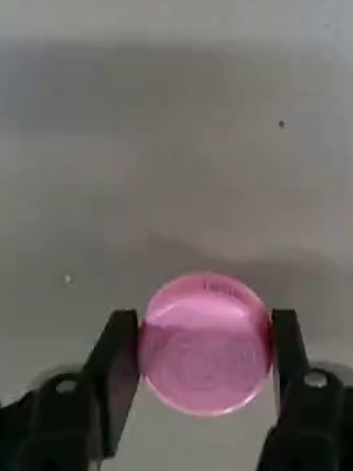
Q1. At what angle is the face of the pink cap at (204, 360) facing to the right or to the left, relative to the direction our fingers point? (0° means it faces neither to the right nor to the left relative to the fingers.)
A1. 0 deg.

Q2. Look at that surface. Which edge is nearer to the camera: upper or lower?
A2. The upper edge.

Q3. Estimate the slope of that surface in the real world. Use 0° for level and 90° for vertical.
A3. 4 deg.

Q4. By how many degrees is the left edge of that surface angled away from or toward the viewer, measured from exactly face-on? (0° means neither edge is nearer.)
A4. Away from the viewer by 4 deg.

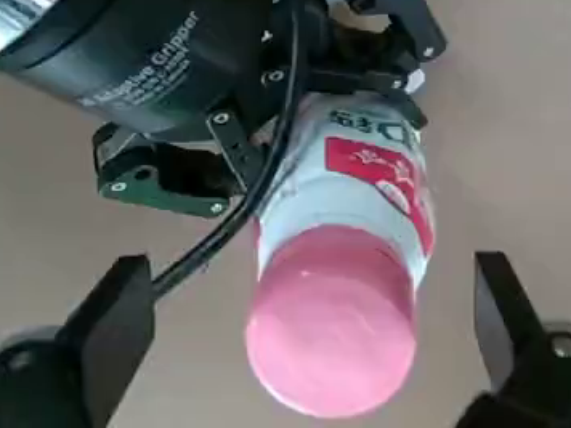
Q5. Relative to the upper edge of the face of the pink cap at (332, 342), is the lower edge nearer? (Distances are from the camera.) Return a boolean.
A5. False

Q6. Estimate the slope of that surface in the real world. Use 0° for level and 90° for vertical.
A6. 14 deg.

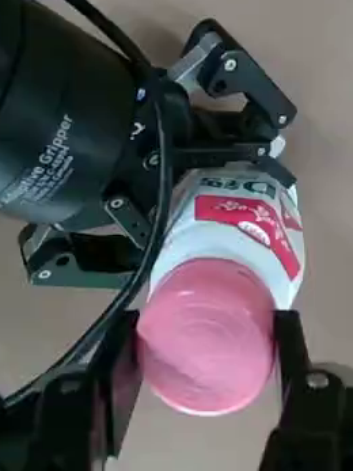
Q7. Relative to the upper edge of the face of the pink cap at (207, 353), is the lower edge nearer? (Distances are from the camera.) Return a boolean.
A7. False

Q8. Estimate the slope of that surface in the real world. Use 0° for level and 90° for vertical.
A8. 12 deg.

